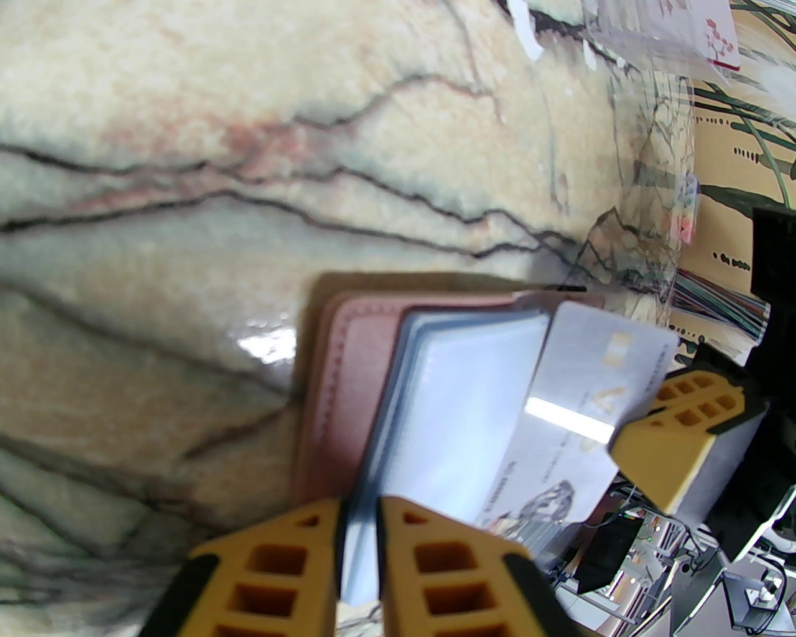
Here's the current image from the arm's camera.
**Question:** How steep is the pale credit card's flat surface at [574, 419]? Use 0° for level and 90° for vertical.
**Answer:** 47°

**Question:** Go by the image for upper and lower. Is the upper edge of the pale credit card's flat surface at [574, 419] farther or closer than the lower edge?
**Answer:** closer

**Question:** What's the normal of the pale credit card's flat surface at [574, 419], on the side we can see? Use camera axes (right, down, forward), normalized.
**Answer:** (-0.05, 0.32, -0.94)

